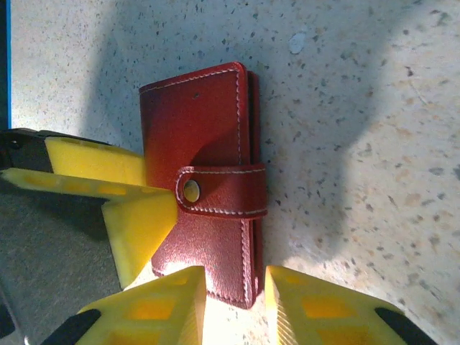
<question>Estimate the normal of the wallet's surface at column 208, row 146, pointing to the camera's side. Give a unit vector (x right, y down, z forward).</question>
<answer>(-0.61, 0.07, -0.79)</answer>
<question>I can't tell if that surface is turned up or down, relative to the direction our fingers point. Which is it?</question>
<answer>up</answer>
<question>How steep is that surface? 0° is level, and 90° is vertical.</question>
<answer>4 degrees</answer>
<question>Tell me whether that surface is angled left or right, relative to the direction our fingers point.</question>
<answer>left</answer>
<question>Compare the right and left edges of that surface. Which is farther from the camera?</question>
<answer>the left edge</answer>
